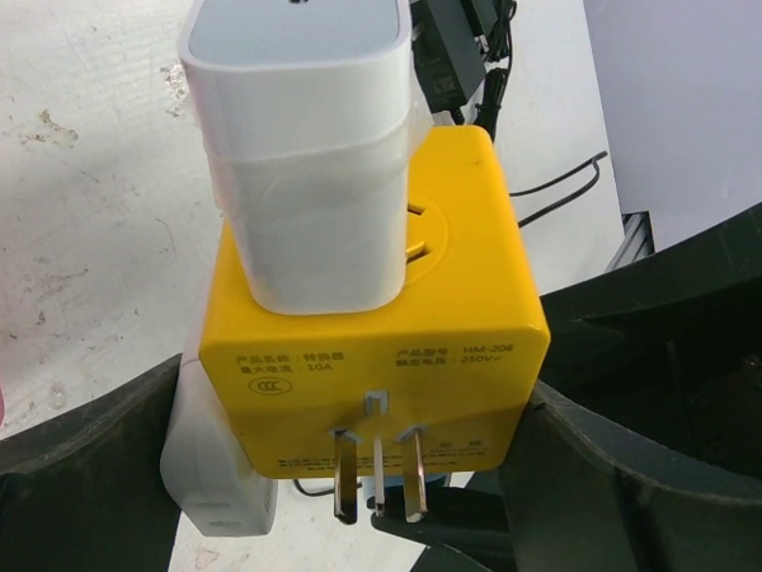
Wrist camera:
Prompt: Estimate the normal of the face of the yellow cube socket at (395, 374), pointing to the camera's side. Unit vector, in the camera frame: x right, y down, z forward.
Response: [0.08, 0.68, -0.73]

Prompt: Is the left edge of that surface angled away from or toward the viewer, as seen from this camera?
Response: Toward

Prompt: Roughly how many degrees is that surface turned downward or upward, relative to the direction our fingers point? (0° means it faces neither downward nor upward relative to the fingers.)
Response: 5 degrees up

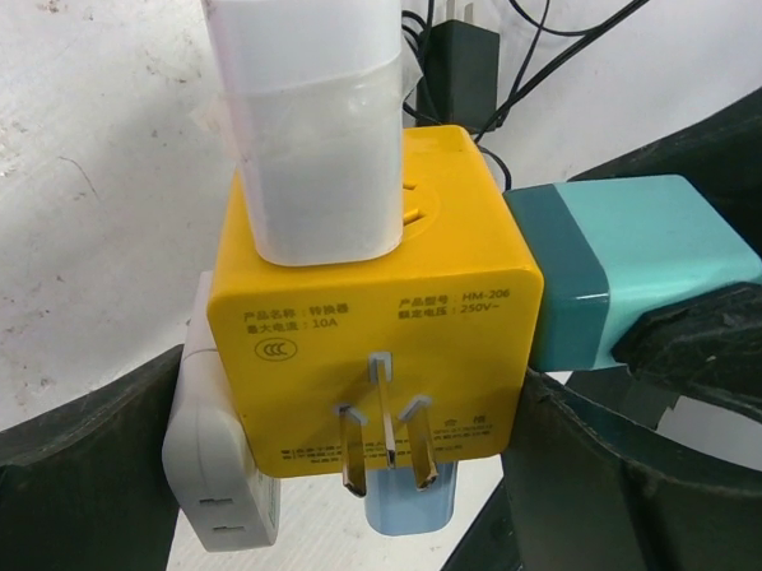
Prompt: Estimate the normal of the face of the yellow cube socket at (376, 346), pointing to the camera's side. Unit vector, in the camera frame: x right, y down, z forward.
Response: [0.13, 0.58, -0.80]

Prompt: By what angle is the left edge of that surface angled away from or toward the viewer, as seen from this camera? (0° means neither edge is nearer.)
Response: 9 degrees toward

